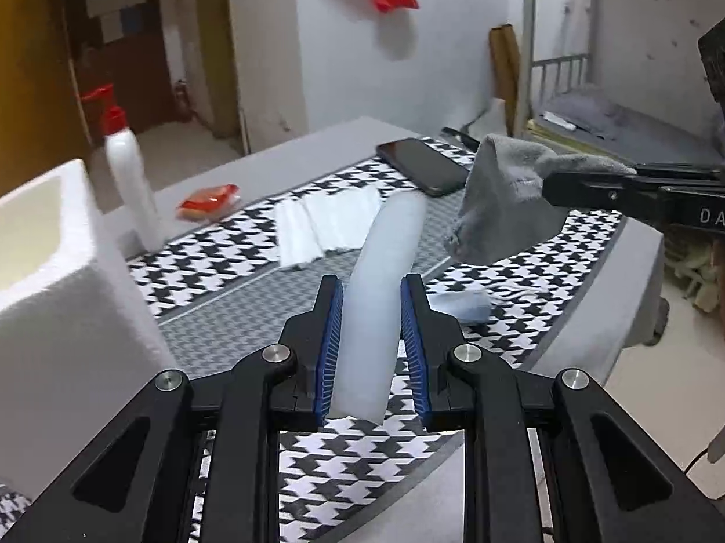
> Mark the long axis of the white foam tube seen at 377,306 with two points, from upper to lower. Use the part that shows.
399,188 and 352,422
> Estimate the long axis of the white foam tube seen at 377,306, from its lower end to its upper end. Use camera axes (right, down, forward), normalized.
(0.19, -0.83, 0.52)
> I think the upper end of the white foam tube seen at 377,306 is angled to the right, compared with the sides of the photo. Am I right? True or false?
true
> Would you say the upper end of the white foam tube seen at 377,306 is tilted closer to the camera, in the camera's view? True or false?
false
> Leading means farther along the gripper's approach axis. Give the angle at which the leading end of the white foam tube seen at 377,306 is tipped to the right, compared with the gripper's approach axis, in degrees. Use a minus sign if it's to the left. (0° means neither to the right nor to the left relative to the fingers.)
12
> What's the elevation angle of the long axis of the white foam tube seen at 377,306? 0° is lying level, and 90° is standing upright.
14 degrees
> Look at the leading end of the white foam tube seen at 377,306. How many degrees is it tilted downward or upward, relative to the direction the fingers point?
up by 30 degrees
